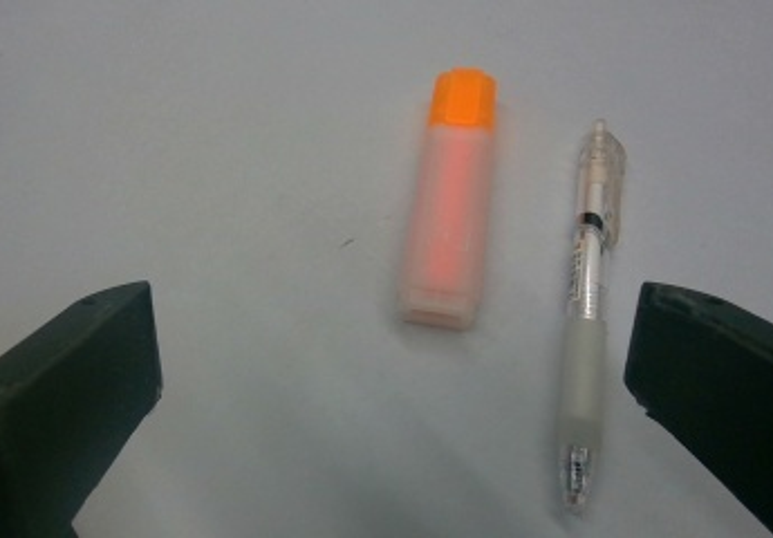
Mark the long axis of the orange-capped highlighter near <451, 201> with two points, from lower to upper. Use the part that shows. <435, 324> and <467, 68>
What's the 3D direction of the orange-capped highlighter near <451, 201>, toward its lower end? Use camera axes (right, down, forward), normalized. x=-0.16, y=0.85, z=-0.50
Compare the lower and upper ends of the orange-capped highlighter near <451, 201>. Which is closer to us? the lower end
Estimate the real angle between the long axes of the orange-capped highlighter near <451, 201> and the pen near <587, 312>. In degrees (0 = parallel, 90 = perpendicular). 7 deg
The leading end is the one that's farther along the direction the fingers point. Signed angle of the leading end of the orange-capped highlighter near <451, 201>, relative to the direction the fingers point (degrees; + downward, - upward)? -42
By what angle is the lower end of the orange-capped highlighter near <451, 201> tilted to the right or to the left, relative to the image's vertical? 7 deg to the left
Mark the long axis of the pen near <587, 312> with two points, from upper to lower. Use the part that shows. <603, 119> and <569, 511>
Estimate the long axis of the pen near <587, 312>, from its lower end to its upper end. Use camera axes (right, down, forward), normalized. x=0.28, y=-0.81, z=0.52
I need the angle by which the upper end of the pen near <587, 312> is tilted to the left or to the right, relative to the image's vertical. 5 deg to the right
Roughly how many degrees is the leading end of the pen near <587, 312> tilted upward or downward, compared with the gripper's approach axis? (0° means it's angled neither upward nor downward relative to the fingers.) 40 deg upward
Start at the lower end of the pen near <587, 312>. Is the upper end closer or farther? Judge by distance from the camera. farther
